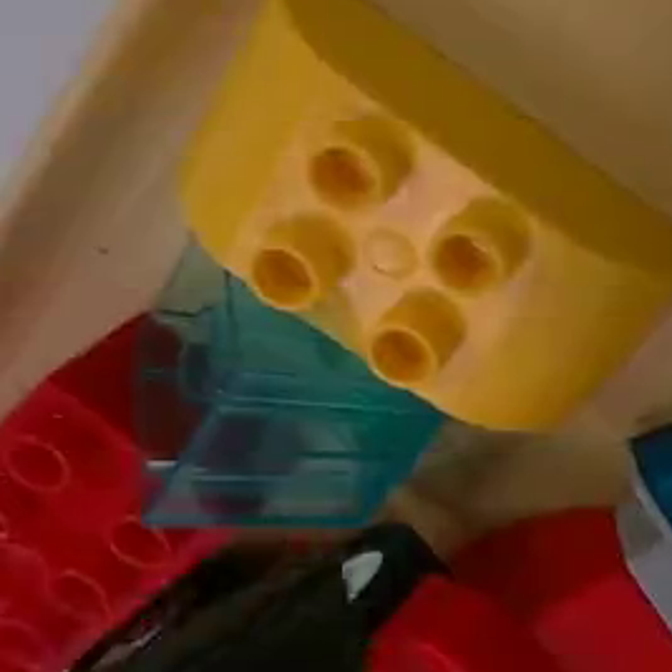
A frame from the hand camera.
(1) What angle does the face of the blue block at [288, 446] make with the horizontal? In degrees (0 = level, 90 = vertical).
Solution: 31°
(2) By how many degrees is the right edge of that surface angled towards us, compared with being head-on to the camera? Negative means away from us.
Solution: -5
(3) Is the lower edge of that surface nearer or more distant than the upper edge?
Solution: More distant
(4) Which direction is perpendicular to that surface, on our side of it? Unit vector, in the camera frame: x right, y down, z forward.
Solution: [0.09, 0.53, -0.84]
